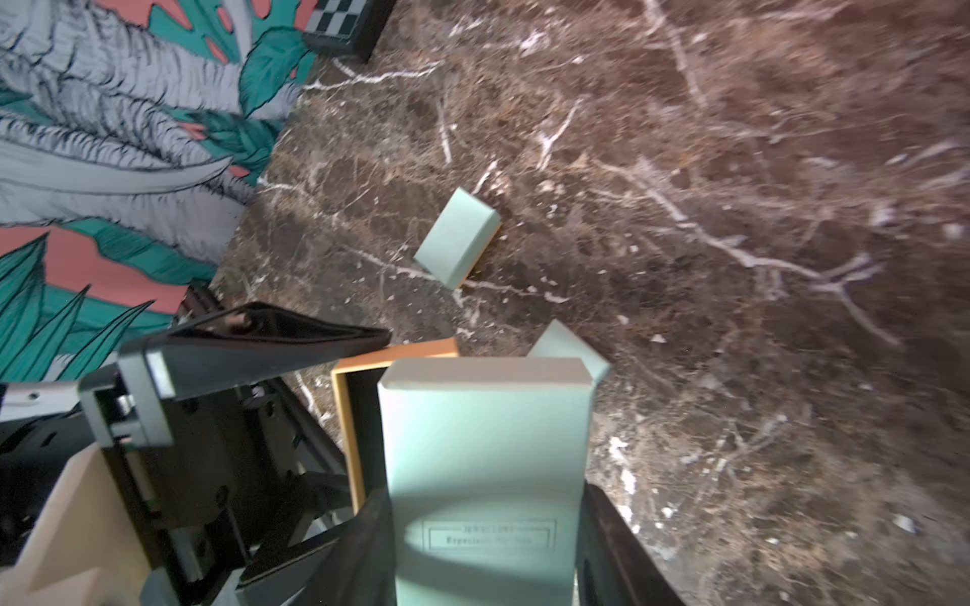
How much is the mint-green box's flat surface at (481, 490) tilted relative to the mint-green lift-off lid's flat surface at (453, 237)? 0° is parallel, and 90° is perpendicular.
36 degrees

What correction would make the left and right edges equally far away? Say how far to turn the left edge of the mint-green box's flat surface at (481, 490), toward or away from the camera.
0 degrees

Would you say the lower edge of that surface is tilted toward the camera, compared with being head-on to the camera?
no

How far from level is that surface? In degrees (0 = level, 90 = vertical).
36 degrees

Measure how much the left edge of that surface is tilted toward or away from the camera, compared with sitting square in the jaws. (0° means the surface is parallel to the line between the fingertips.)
0 degrees

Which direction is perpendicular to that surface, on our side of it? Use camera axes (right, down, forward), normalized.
x=0.01, y=0.19, z=-0.98

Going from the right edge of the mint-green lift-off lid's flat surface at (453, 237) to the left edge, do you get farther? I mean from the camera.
yes

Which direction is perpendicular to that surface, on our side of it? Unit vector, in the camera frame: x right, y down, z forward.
x=-0.44, y=-0.21, z=-0.87

